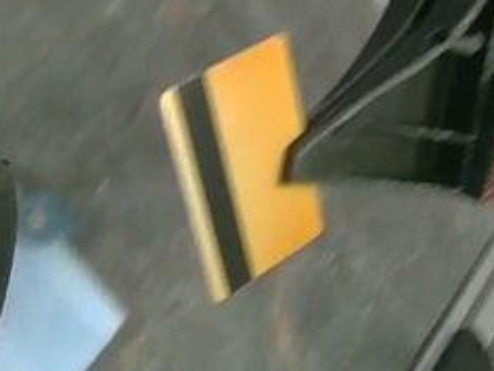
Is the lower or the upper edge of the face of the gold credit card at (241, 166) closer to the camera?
The upper edge.
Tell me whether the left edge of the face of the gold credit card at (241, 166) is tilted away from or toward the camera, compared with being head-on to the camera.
Toward the camera.
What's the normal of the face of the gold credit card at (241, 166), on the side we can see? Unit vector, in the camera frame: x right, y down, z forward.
(0.58, 0.28, -0.76)
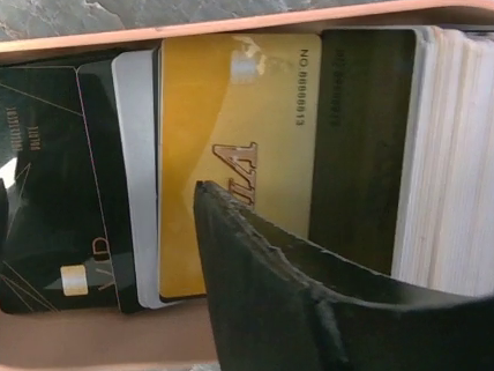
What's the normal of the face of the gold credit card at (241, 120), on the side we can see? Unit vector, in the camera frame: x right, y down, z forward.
(0.26, 0.34, -0.90)
